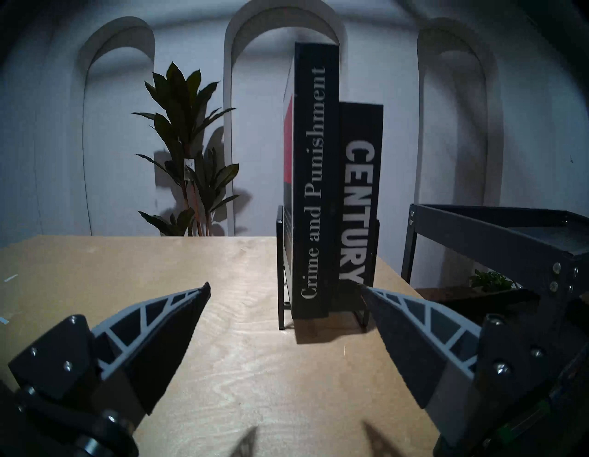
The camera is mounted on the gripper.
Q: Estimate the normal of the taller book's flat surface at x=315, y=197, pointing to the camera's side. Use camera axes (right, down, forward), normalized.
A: (0.10, 0.23, -0.97)
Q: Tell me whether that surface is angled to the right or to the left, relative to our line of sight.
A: right
